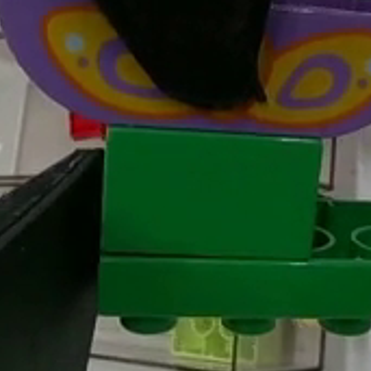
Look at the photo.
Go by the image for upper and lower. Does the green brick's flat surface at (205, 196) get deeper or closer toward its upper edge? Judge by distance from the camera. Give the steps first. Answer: Normal (right, down, forward): [-0.02, 0.39, -0.92]
Result: closer
